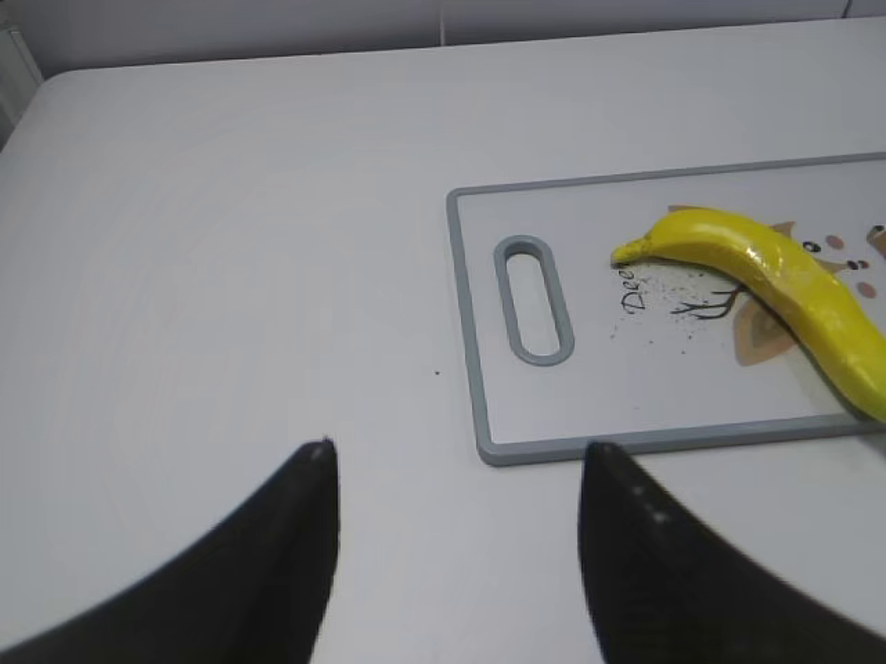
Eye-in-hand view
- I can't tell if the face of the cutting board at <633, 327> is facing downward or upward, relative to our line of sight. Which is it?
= up
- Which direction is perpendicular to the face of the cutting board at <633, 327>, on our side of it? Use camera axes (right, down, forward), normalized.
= [-0.06, -0.63, -0.78]
